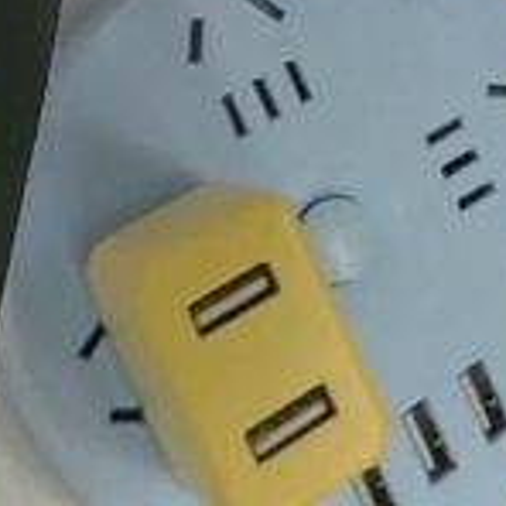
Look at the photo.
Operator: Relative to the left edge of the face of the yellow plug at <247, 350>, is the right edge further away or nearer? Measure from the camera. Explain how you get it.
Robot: Normal (right, down, forward): x=0.24, y=0.03, z=-0.97
Result: Further away
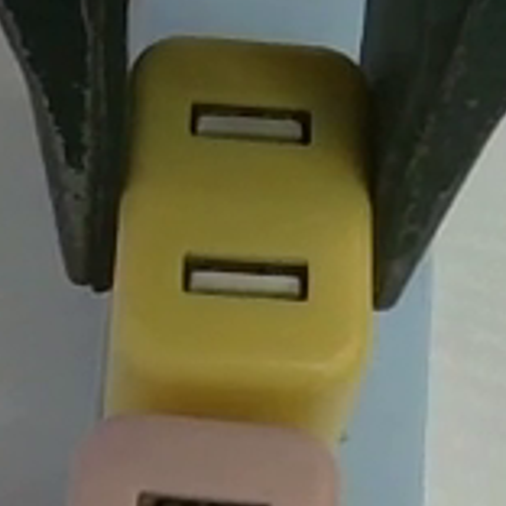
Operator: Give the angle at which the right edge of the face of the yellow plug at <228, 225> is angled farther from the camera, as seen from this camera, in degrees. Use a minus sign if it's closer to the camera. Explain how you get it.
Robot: Normal (right, down, forward): x=0.09, y=-0.45, z=-0.89
Result: 5
